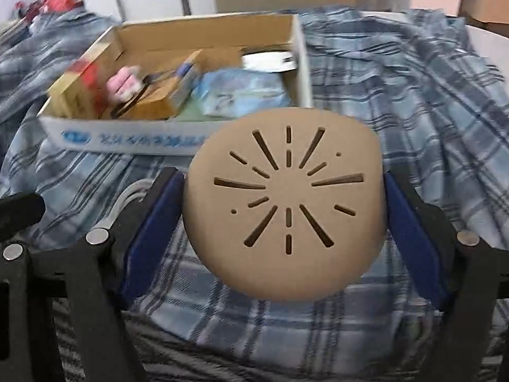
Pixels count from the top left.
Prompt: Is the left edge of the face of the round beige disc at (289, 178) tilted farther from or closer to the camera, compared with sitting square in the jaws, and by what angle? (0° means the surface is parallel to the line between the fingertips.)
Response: 6 degrees farther

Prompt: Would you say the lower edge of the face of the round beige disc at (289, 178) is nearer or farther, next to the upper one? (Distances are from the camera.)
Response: nearer

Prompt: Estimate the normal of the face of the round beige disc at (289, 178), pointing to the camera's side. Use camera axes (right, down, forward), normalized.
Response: x=-0.16, y=-0.42, z=-0.90

